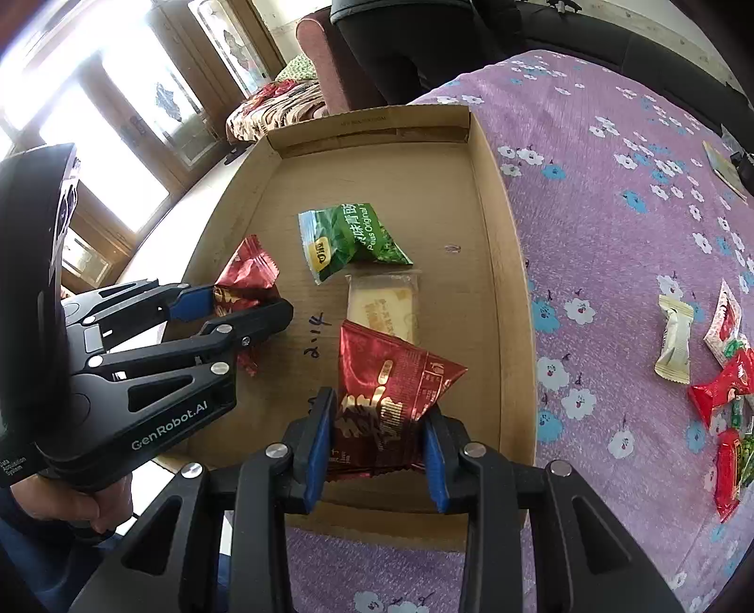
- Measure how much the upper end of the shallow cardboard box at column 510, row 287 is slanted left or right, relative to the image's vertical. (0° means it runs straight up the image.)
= left by 8°
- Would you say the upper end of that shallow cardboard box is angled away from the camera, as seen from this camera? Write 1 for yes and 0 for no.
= 1
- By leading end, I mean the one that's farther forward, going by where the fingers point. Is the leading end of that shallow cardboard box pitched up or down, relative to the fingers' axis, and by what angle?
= up by 52°
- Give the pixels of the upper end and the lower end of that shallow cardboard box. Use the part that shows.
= column 469, row 116 and column 516, row 465
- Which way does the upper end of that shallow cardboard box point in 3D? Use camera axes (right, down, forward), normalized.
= [0.10, -0.89, 0.44]
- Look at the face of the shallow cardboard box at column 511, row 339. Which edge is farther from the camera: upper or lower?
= upper
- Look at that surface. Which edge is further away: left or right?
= left
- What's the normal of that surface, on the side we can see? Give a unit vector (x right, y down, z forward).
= [-0.99, -0.08, 0.07]
